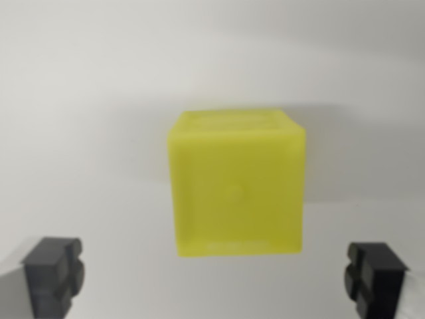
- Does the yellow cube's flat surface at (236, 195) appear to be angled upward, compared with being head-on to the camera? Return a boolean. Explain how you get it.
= Normal (right, down, forward): x=0.01, y=0.28, z=-0.96
Result: False
